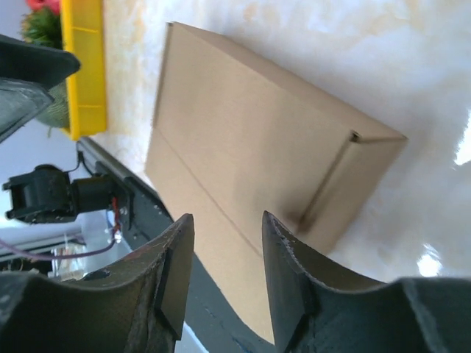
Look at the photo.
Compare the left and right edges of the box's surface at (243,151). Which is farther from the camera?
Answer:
Left
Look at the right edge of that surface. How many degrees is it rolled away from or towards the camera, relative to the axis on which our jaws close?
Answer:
51° towards
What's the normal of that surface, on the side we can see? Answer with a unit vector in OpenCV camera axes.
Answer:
[-0.77, 0.11, -0.63]
